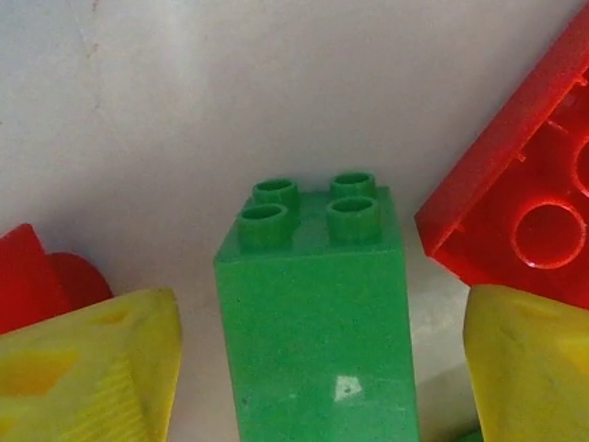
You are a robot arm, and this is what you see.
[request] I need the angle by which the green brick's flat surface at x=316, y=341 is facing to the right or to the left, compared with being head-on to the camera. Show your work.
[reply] Normal (right, down, forward): (-0.11, 0.30, -0.95)
Result: Left by 5°
